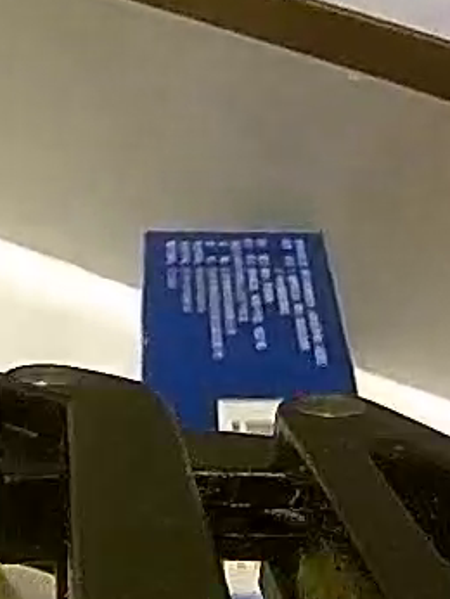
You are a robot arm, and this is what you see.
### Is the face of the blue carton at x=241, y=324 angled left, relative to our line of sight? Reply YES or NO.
NO

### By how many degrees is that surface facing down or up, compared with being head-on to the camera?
58° up

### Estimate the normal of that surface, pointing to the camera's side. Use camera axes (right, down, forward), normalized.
[0.07, -0.85, -0.51]

